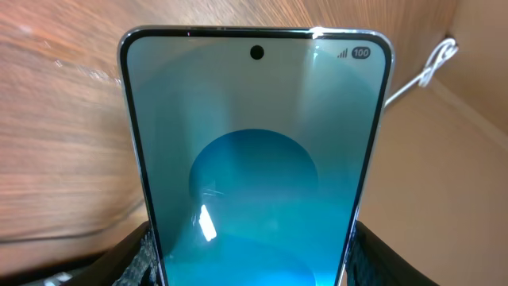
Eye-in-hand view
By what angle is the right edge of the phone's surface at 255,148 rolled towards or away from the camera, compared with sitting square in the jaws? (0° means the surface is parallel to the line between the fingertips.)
0 degrees

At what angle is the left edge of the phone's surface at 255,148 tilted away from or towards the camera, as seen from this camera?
0 degrees

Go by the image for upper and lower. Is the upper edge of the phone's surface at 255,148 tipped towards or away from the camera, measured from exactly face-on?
Towards

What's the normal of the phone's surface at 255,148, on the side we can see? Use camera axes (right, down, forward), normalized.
(0.00, 0.39, -0.92)

